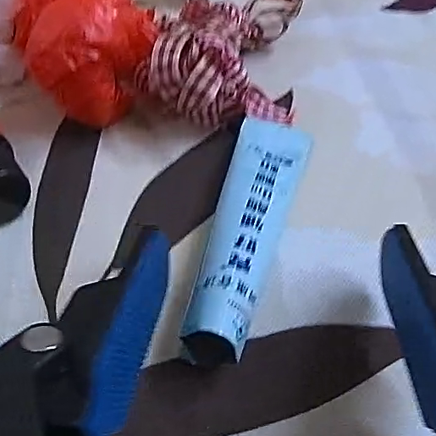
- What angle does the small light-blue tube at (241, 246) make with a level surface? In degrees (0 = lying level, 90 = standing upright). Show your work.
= Ends: upper (279, 122); lower (203, 368)
Axis, lower to upper (right, down, forward): (0.26, -0.69, 0.68)
Up: (-0.08, -0.64, -0.77)
Result: 6°
